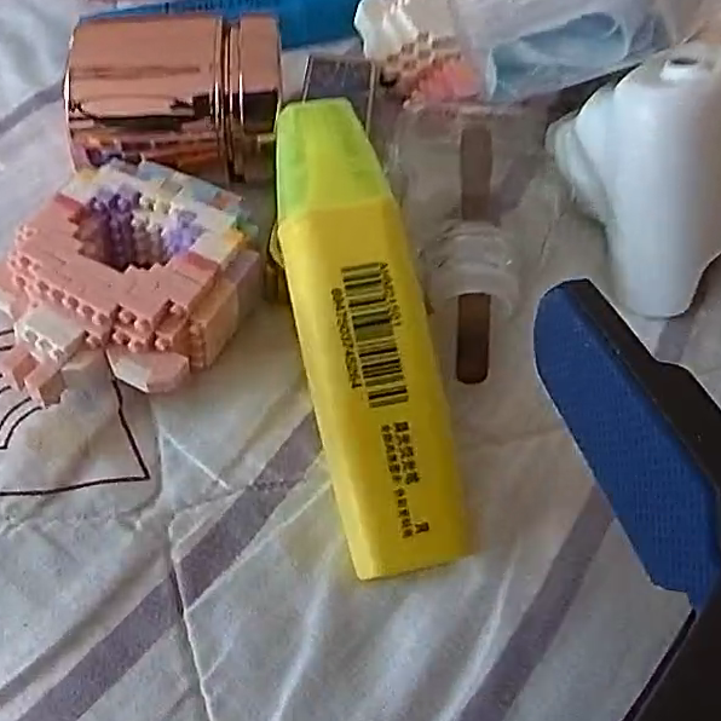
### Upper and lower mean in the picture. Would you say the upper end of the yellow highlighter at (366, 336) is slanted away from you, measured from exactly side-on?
Yes.

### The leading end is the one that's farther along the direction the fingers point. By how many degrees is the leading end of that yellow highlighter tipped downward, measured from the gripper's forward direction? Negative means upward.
-37

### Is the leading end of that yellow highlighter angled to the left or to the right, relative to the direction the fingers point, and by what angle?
9 degrees left.

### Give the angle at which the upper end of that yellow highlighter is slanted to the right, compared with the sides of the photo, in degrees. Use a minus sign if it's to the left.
-12

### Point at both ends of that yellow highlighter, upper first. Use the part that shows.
(312, 95) and (413, 574)

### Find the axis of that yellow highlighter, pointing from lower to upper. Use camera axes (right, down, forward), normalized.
[-0.20, -0.95, 0.24]

